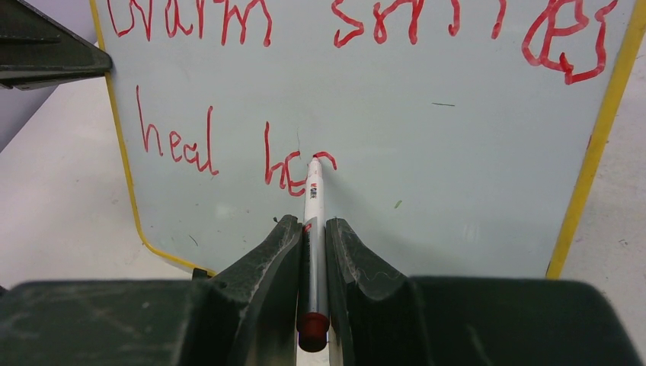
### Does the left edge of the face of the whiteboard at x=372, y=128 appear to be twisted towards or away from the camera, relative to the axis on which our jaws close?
Away

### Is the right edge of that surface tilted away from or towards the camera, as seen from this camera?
Towards

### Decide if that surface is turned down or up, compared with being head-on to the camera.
Down

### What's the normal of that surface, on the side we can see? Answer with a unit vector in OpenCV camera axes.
[-0.44, 0.31, -0.84]

